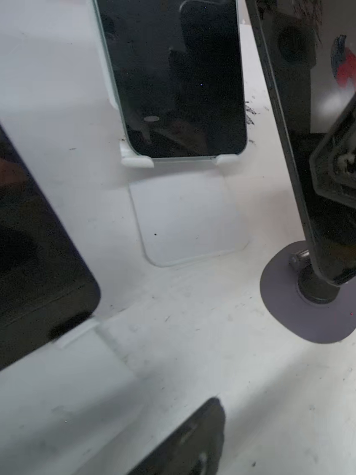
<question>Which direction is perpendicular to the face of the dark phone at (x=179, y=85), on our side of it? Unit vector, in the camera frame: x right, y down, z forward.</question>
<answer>x=0.15, y=0.36, z=-0.92</answer>
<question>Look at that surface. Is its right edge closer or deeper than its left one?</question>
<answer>Deeper.</answer>
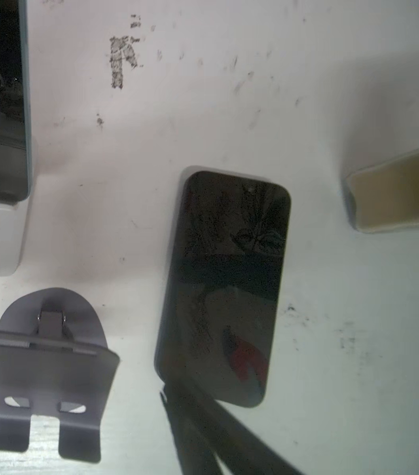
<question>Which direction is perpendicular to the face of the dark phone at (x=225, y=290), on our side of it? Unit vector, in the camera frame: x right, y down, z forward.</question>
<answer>x=0.42, y=-0.11, z=-0.90</answer>
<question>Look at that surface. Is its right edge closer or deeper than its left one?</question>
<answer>Deeper.</answer>
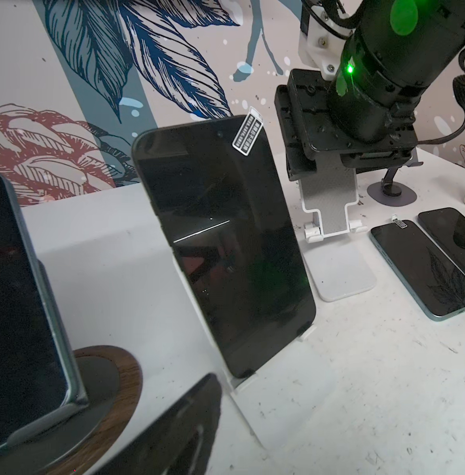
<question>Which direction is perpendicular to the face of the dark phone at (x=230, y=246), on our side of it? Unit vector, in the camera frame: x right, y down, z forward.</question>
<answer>x=0.34, y=0.13, z=-0.93</answer>
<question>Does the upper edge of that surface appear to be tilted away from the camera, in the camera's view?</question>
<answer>No.</answer>
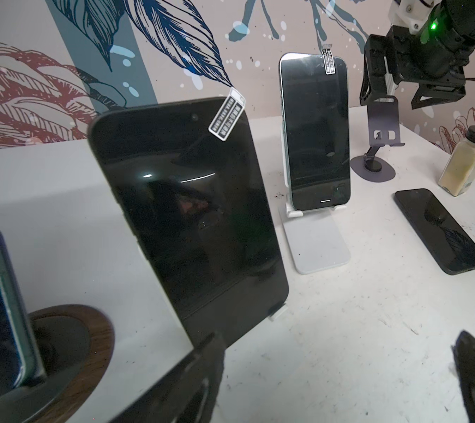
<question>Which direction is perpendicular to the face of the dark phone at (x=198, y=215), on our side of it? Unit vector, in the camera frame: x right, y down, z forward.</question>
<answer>x=0.37, y=0.25, z=-0.90</answer>
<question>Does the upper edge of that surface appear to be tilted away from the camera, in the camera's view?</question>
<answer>No.</answer>
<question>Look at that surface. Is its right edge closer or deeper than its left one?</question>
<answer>Deeper.</answer>
